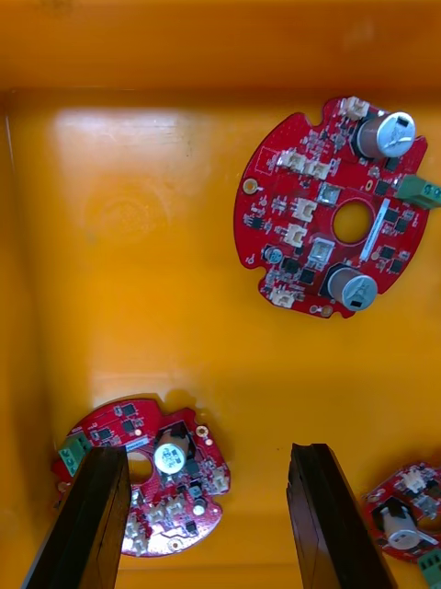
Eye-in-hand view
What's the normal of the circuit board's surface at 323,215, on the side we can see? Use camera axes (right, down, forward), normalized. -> (0.18, 0.31, -0.93)
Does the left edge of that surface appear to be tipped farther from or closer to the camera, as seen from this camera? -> closer
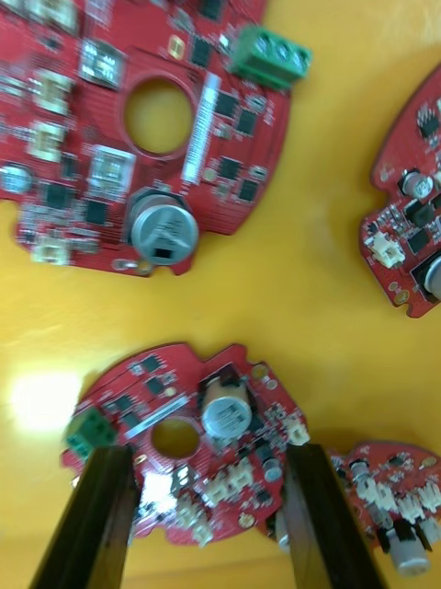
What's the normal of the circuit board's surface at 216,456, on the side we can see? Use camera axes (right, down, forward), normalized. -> (0.03, 0.29, -0.96)
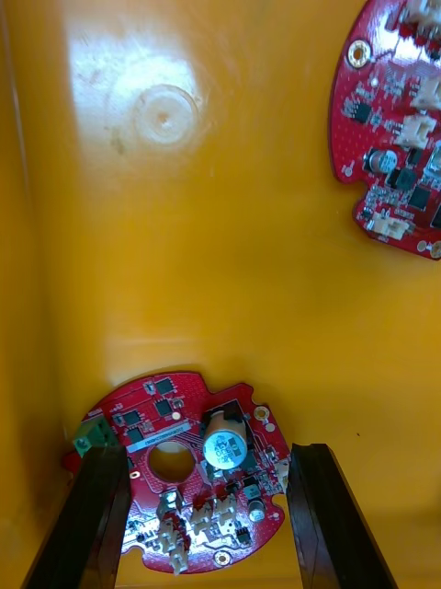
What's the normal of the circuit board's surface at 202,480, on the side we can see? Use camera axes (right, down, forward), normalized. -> (-0.04, 0.20, -0.98)
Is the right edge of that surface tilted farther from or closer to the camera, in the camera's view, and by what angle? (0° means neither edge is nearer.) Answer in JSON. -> {"direction": "closer", "degrees": 6}
